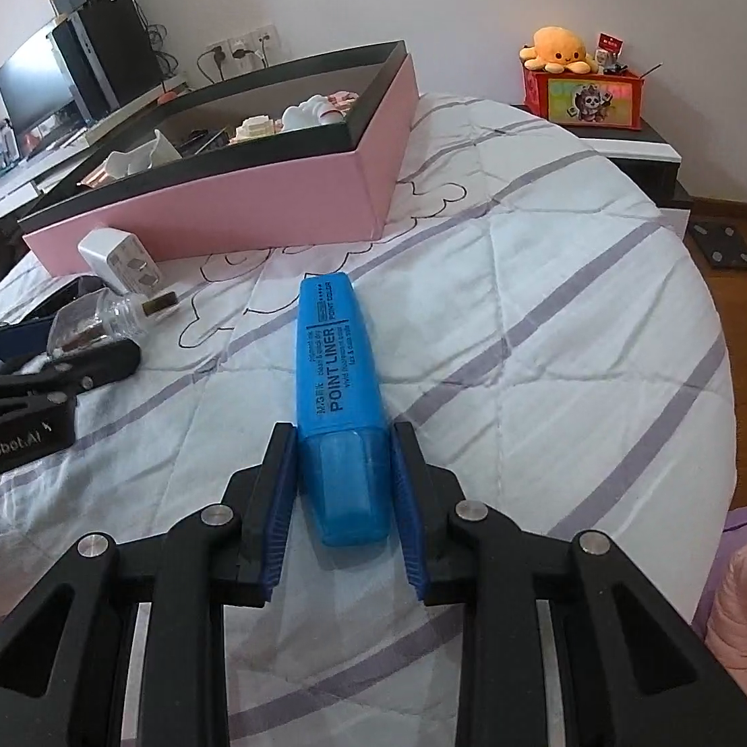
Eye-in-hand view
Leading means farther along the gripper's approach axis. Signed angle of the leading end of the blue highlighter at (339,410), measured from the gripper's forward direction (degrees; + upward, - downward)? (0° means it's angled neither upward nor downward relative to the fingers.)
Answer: 29
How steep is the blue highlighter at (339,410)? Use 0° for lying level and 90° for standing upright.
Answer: 0 degrees
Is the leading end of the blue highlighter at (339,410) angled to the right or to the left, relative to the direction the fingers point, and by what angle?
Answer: Left by 6 degrees
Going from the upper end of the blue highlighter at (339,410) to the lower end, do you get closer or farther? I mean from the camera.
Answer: Closer
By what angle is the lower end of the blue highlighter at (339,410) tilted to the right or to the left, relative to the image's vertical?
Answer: Right by 7 degrees
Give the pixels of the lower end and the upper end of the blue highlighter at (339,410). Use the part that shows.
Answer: (355,544) and (324,274)
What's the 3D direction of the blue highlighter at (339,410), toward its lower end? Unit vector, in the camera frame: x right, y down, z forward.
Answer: [0.15, 0.76, -0.63]
